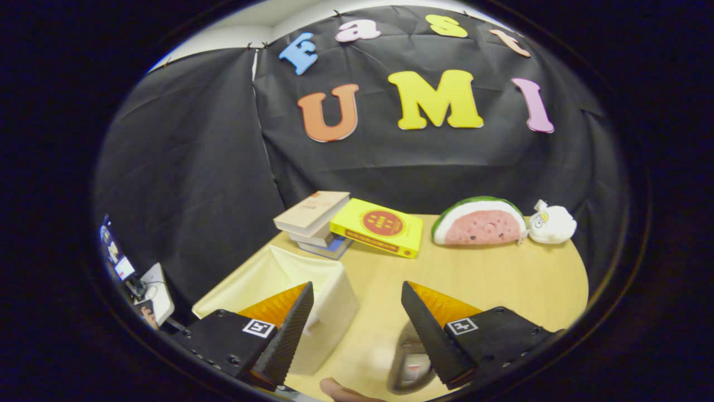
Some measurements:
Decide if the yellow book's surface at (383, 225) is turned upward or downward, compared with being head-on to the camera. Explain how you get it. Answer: Normal (right, down, forward): (0.12, -0.83, -0.55)
Result: up
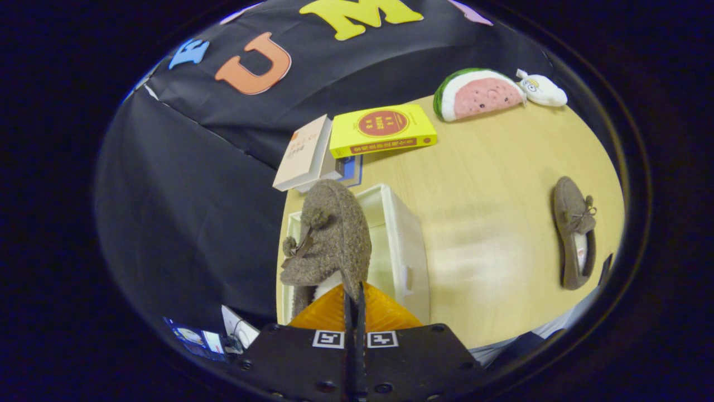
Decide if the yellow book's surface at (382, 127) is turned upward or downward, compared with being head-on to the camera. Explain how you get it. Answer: Normal (right, down, forward): (-0.21, -0.43, -0.88)
Result: up
